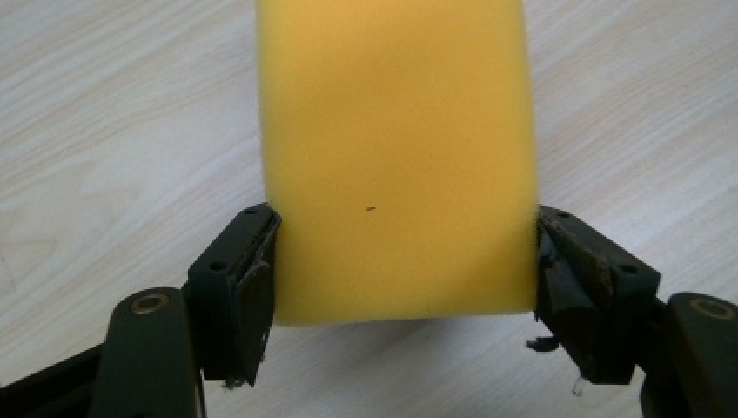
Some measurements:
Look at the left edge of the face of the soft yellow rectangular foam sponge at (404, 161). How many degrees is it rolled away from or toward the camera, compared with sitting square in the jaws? away from the camera by 2°
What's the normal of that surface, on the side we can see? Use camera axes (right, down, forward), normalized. [-0.04, -0.02, -1.00]
